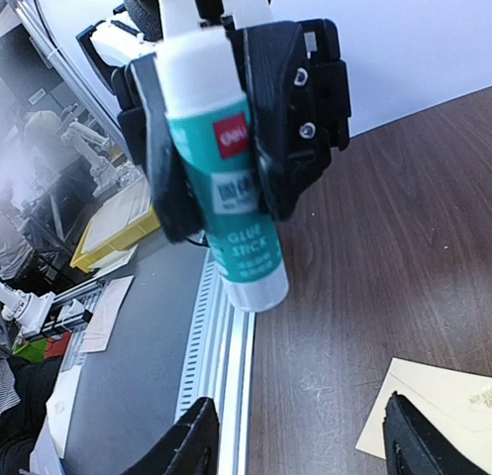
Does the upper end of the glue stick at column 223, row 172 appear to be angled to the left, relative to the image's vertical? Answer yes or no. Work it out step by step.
Ends: upper column 190, row 32; lower column 263, row 310
Result: yes
